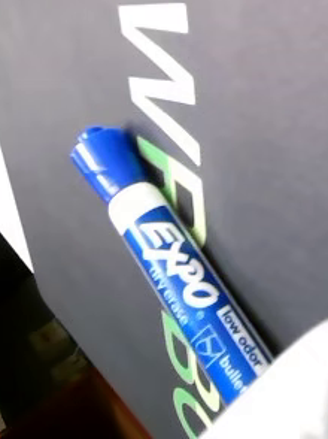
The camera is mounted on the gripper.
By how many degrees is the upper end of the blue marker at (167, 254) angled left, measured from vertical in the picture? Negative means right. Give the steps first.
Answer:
Ends: upper (88, 129); lower (250, 386)
Result: 32
